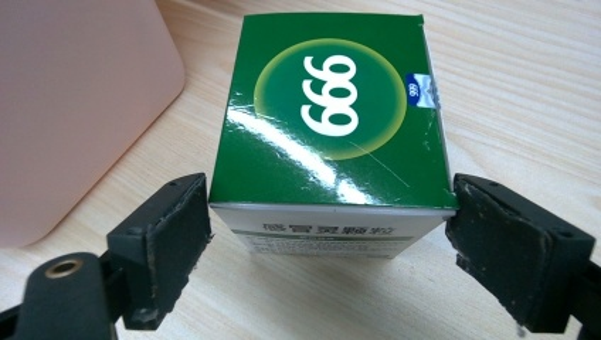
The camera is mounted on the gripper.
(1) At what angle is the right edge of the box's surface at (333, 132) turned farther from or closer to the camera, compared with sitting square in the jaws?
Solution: Closer by 3 degrees
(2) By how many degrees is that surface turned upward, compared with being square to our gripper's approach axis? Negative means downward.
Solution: 42
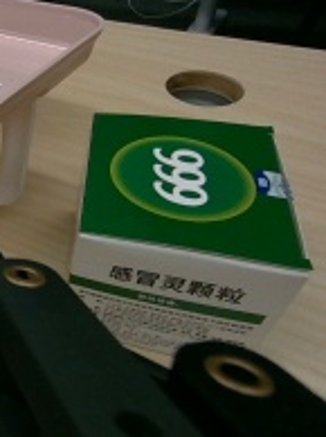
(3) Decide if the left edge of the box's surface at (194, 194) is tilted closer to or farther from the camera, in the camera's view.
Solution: Closer
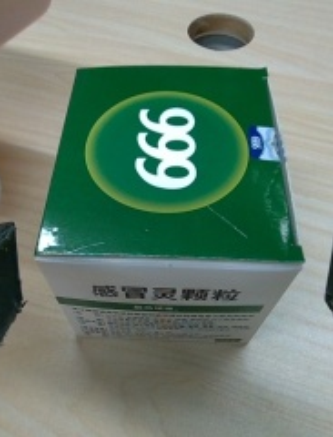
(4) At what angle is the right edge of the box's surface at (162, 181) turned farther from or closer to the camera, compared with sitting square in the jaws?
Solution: Closer by 2 degrees
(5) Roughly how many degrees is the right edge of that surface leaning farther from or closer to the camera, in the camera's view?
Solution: Farther by 1 degree
